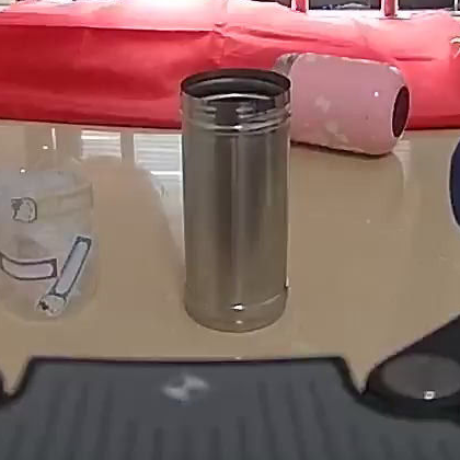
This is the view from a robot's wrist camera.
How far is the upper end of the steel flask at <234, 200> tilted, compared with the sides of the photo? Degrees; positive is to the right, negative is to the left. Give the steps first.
Ends: upper <231, 68>; lower <236, 332>
Result: -1

